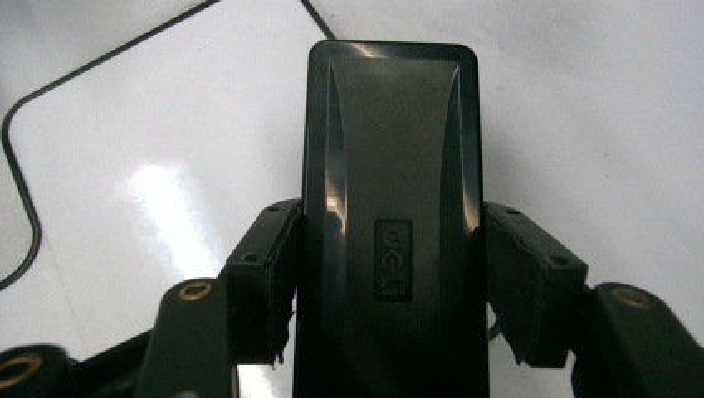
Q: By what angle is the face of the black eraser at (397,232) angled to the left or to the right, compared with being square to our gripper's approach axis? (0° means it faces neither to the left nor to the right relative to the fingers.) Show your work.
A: Normal (right, down, forward): (0.01, -0.15, -0.99)
Fingers: (-0.01, -0.31, 0.95)
Result: 0°
